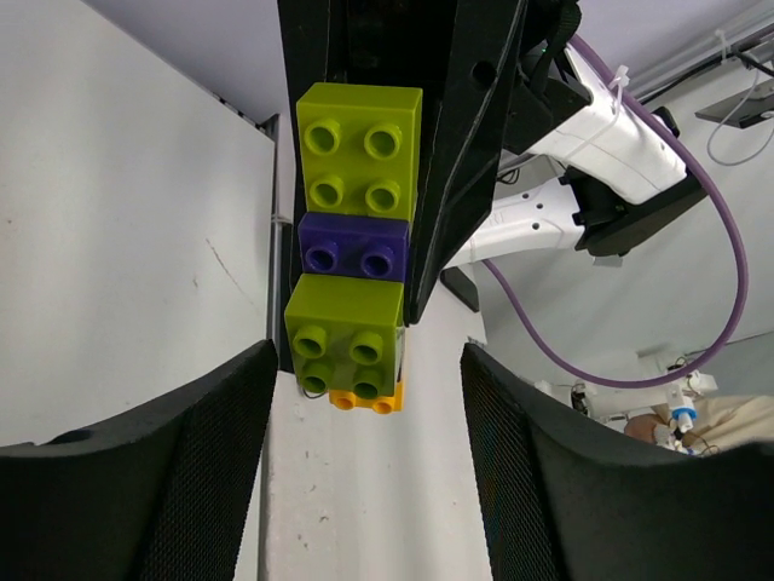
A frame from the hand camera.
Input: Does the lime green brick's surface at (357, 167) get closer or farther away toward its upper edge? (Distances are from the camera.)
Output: closer
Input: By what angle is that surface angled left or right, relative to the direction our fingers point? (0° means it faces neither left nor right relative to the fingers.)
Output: 11° left
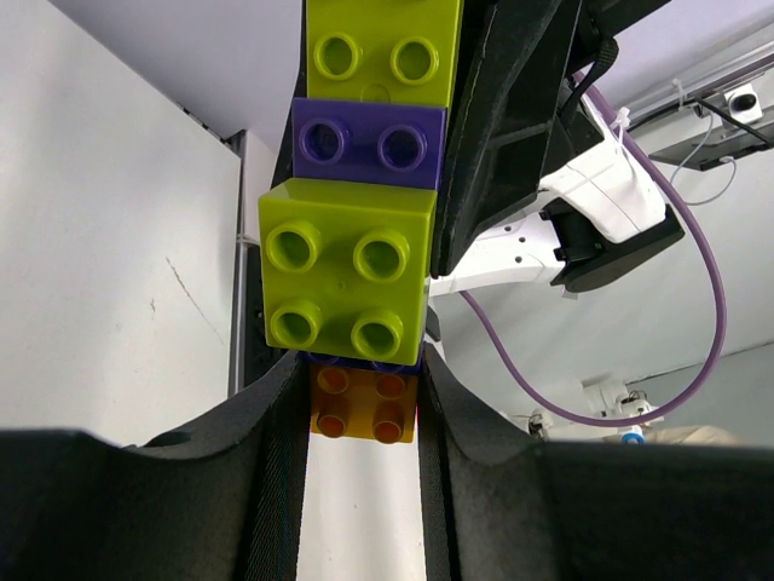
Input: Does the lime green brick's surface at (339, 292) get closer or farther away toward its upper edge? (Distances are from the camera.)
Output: closer
